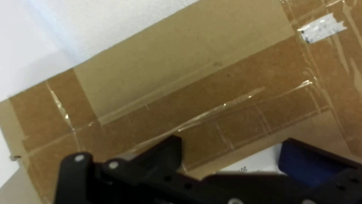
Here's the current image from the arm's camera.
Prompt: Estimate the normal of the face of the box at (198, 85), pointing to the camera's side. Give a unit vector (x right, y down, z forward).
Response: [-0.07, 0.03, -1.00]

